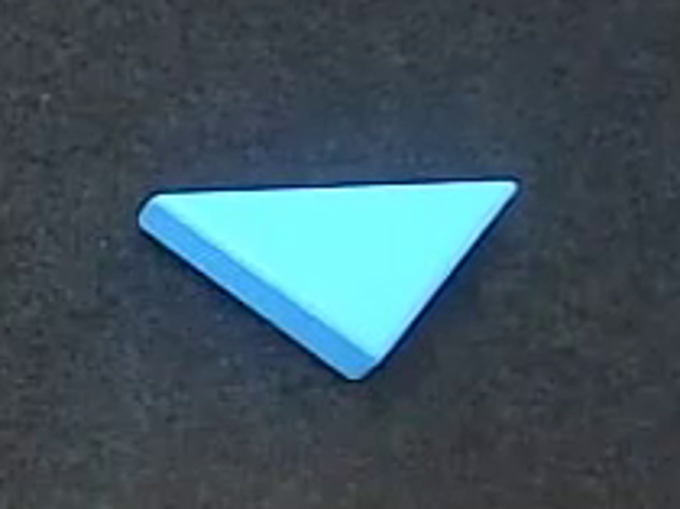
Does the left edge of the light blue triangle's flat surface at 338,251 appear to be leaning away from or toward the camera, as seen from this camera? Toward the camera
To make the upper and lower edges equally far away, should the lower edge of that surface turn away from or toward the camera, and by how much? Turn it away from the camera by 30 degrees
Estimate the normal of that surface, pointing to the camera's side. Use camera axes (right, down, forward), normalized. (0.34, -0.47, -0.82)
